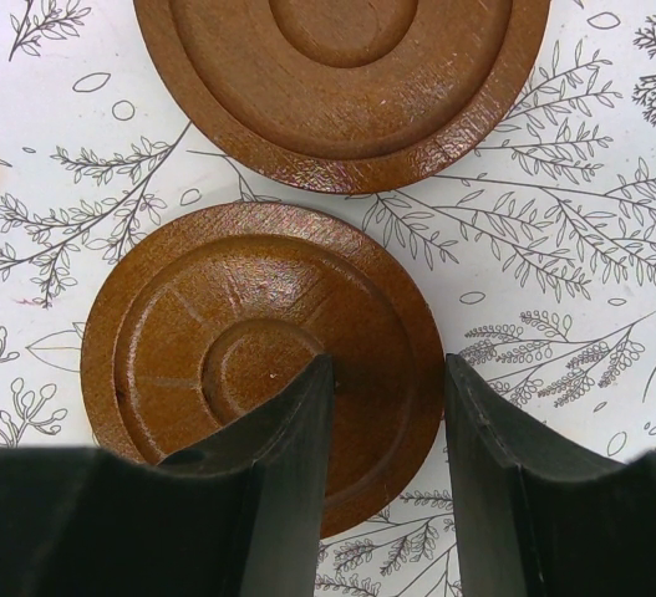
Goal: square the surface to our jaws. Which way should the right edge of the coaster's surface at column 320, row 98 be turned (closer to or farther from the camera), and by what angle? Turn it 2° closer to the camera.
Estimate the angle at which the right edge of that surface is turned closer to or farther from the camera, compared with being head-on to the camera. 6° closer.
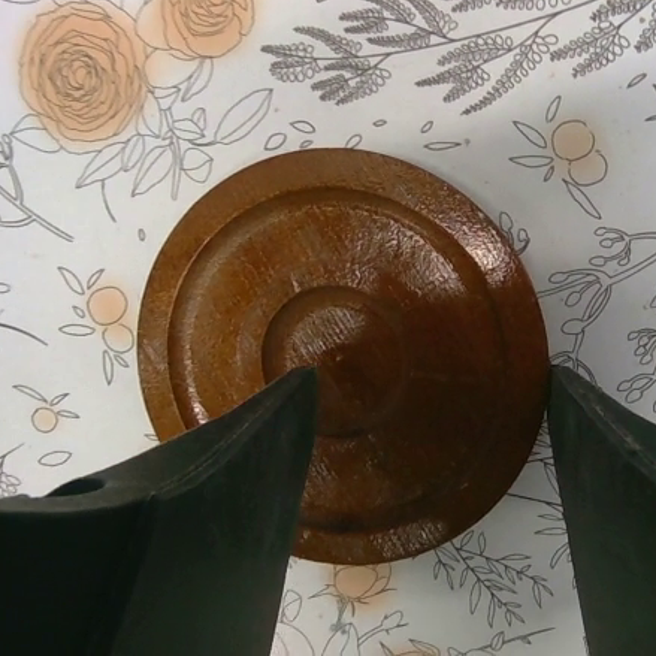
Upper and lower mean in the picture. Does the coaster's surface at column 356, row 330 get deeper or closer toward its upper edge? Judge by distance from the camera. Closer.
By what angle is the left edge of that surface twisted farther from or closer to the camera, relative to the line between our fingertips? 7° farther.
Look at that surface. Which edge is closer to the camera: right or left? Right.
